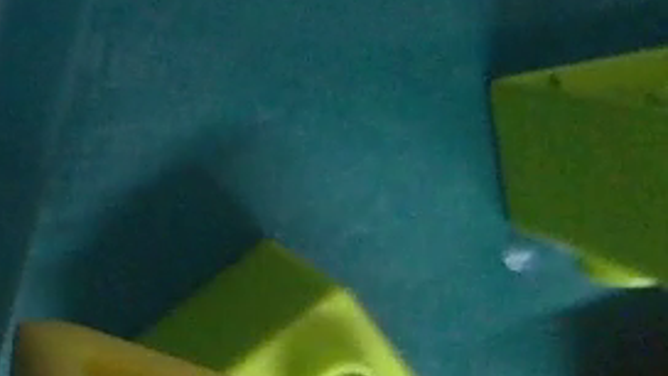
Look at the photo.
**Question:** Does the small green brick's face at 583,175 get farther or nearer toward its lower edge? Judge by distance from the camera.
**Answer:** Farther

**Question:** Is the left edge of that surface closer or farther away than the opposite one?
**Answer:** Farther away

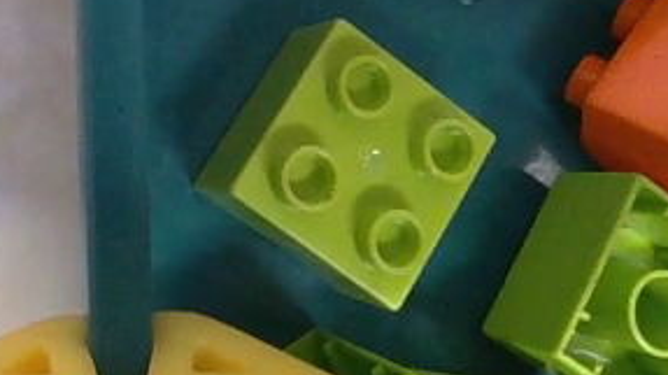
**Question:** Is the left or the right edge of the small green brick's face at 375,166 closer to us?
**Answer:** Left

